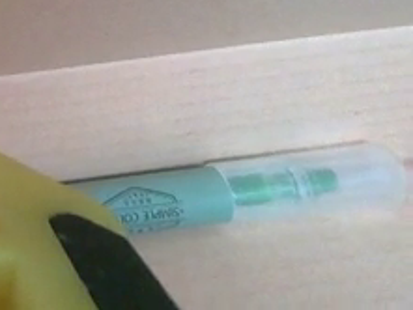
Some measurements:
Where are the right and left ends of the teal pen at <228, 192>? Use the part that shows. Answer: <410, 172> and <75, 211>
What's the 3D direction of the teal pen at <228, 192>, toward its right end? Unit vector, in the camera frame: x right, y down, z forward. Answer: (0.85, -0.18, 0.49)
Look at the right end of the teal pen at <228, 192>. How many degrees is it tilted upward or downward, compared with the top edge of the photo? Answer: 7° upward.
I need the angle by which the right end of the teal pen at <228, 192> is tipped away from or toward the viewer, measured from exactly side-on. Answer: 31° away from the viewer.
